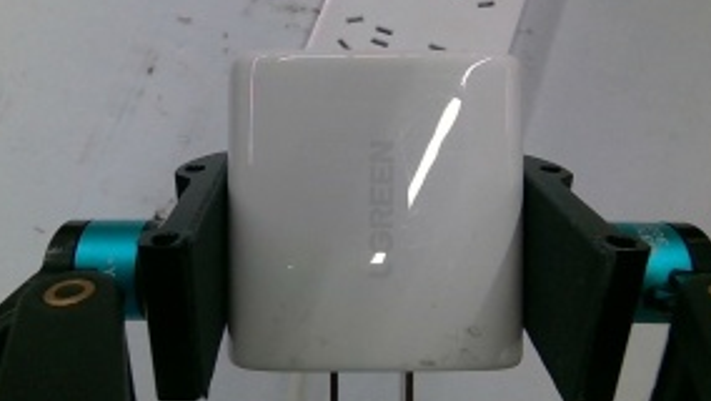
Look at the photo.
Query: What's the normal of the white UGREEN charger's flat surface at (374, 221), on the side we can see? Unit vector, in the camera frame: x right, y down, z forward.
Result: [0.06, 0.02, -1.00]
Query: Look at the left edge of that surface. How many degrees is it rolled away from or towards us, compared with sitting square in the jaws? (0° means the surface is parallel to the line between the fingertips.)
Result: 1 degree away
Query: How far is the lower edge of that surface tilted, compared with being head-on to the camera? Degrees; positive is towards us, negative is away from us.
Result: -3
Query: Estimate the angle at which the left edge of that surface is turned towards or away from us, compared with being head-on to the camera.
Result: 5 degrees towards
